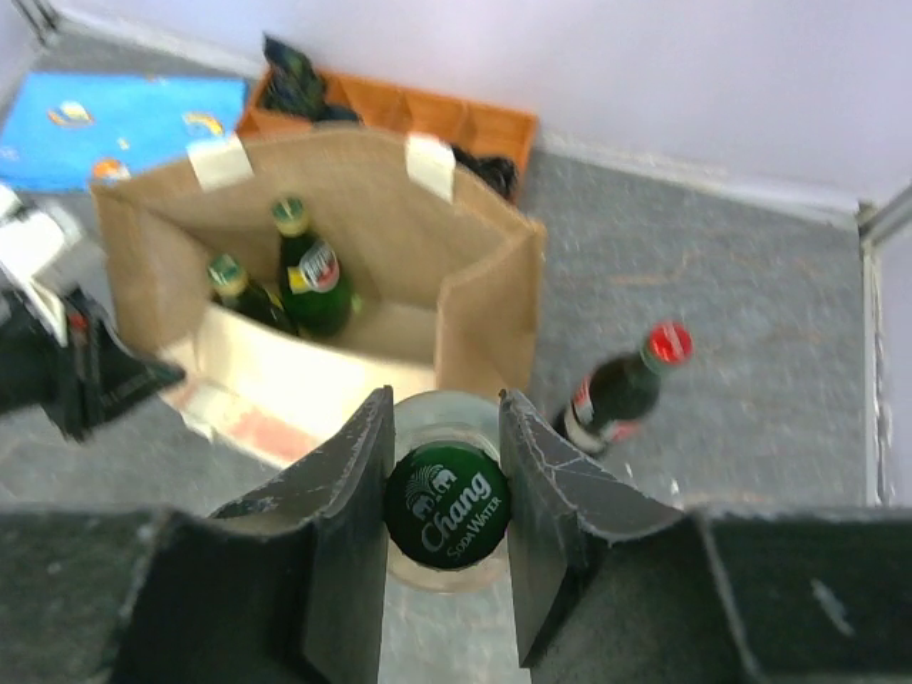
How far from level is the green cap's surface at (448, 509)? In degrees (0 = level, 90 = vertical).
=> 15°
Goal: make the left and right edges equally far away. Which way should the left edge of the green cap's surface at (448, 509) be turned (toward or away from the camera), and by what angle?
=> turn it 1° away from the camera
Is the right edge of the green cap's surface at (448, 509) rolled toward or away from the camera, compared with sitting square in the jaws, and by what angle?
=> 1° away
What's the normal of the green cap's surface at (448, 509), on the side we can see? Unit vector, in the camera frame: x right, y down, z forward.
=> [0.02, -0.15, -0.99]
